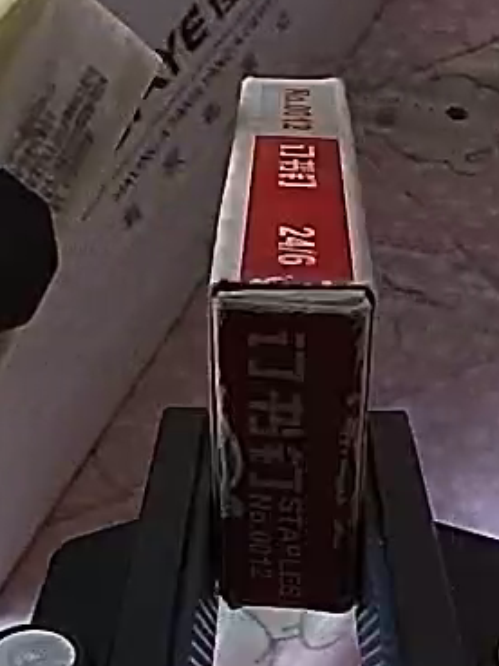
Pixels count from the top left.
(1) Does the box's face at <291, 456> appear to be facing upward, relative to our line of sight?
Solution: no
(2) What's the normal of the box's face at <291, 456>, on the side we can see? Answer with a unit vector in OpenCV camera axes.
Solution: (-0.02, 0.53, -0.85)
